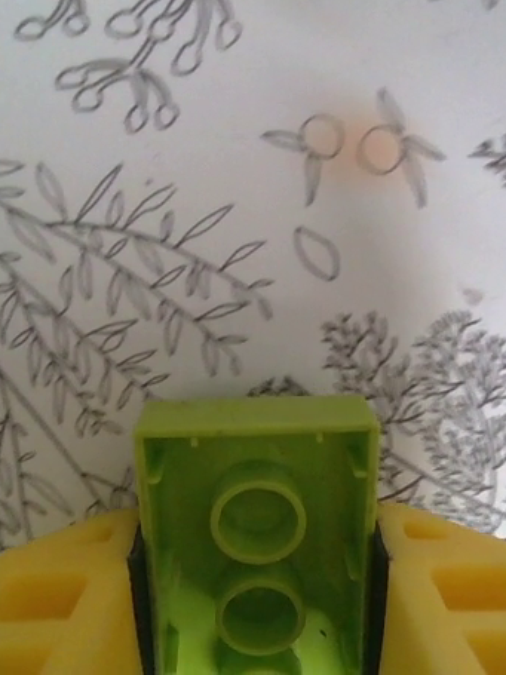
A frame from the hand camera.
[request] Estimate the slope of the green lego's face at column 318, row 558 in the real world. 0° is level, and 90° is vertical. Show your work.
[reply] Normal (right, down, forward): x=0.04, y=0.23, z=-0.97
Up: x=0.12, y=0.26, z=-0.96
Result: 5°
